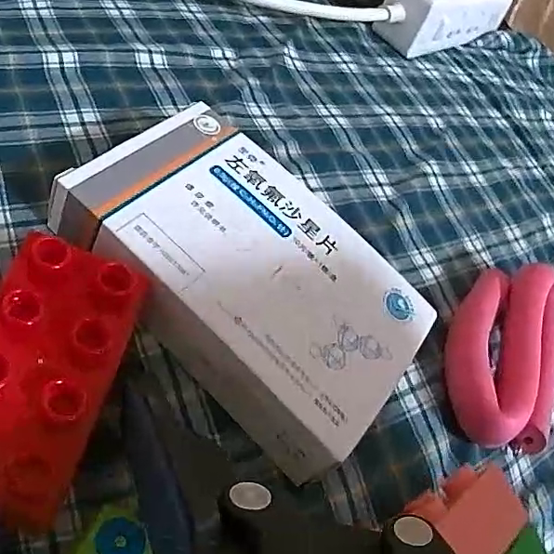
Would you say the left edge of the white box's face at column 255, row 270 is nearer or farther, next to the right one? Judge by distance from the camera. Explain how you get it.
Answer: Normal (right, down, forward): x=0.43, y=-0.53, z=-0.73
Result: Nearer
